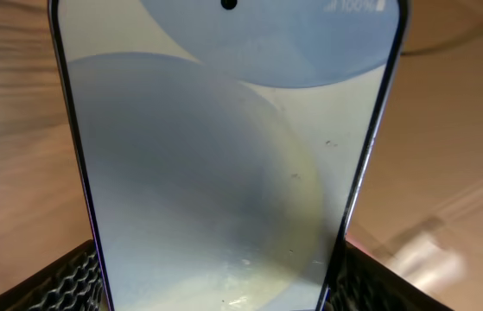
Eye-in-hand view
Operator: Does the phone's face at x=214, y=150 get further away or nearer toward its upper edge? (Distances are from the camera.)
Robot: Nearer
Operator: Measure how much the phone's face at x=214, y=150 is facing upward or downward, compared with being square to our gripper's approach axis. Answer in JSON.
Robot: {"direction": "up", "degrees": 3}
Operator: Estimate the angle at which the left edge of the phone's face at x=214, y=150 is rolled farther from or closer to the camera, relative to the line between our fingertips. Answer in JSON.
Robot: {"direction": "farther", "degrees": 2}
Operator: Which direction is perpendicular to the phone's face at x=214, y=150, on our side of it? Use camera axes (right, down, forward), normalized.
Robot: x=0.07, y=0.40, z=-0.92
